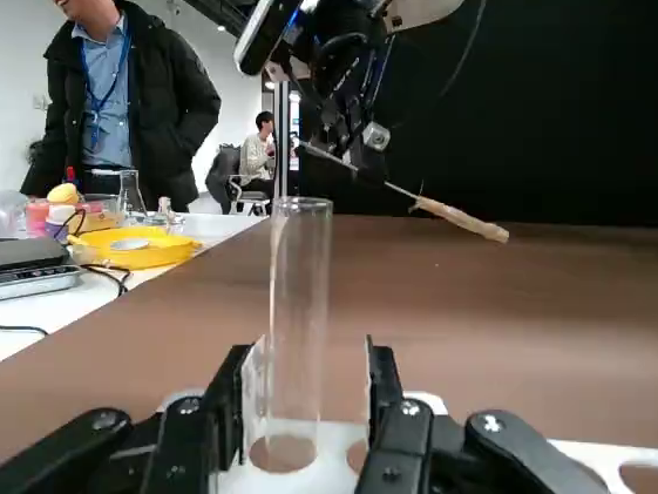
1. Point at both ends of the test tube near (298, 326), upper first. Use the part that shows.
(306, 197) and (289, 471)
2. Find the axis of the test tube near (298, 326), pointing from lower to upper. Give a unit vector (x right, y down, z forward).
[0.07, -0.98, -0.17]
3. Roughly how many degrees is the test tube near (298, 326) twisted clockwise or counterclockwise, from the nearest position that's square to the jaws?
4 degrees clockwise.
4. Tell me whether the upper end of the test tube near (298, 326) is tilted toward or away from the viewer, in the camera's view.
Toward the viewer.
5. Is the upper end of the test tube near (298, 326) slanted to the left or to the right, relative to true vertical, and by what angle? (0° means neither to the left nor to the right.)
3 degrees to the right.
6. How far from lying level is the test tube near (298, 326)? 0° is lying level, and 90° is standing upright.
86 degrees.
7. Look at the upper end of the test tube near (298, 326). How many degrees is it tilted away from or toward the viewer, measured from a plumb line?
2 degrees away from the viewer.
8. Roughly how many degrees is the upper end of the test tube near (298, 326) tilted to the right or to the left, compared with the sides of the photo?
3 degrees to the right.
